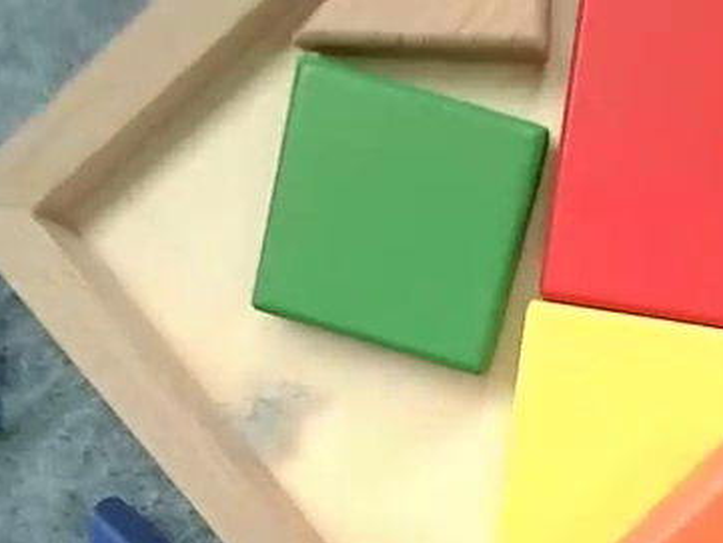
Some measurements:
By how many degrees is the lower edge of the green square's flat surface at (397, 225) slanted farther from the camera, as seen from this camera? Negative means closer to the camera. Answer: -3
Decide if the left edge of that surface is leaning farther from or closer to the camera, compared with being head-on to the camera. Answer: farther
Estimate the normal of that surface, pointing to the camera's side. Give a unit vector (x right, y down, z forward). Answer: (-0.28, 0.00, -0.96)
